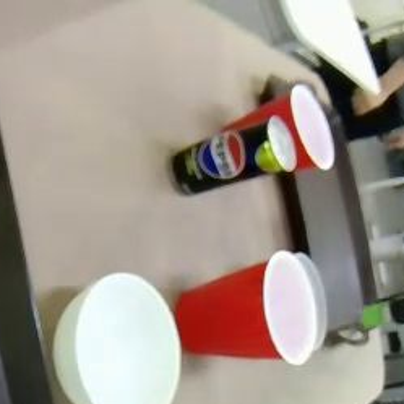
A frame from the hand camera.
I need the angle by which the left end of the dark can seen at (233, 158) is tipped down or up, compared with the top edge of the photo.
17 deg down
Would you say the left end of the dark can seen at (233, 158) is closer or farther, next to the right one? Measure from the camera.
farther
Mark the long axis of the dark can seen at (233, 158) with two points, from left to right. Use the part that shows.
(173, 177) and (293, 141)
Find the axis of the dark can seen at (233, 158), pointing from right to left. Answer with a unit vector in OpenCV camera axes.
[-0.84, 0.24, 0.49]
